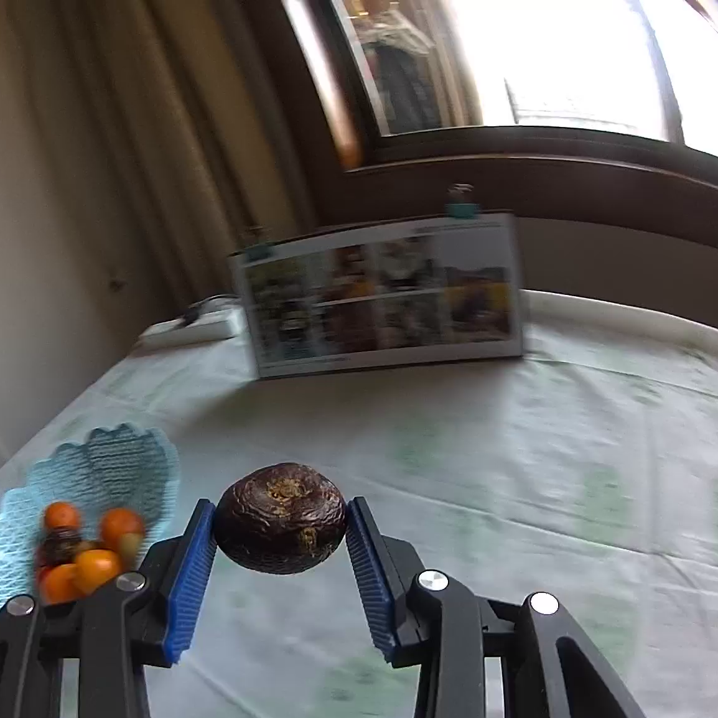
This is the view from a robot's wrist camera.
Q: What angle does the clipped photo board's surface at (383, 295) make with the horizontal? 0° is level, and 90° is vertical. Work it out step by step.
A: Normal (right, down, forward): x=-0.16, y=0.25, z=-0.95
Up: x=-0.18, y=-0.84, z=-0.51
Result: 72°
